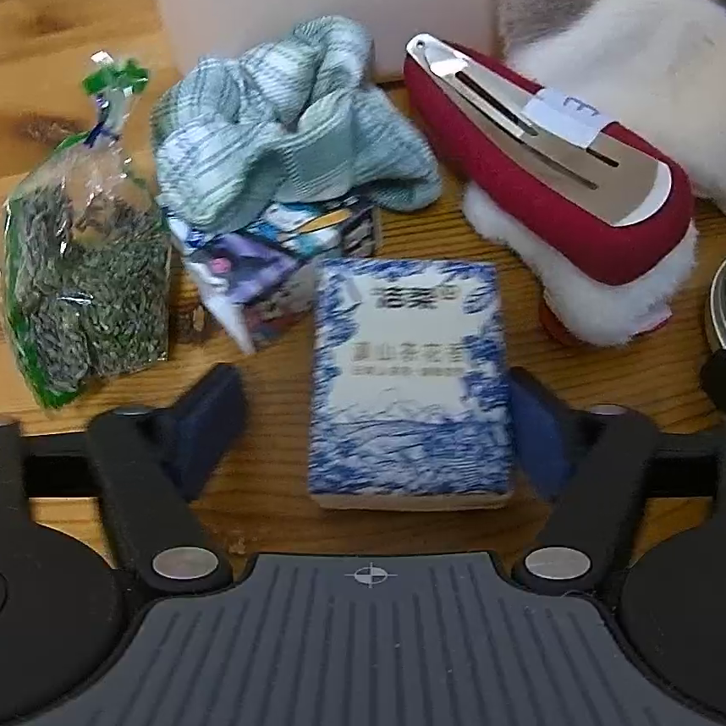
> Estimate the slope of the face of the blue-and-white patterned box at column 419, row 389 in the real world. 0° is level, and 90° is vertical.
4°.
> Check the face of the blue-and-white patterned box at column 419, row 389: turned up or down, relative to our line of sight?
Up.
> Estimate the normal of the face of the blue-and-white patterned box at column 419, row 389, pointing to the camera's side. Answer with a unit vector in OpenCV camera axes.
[-0.04, -0.39, -0.92]
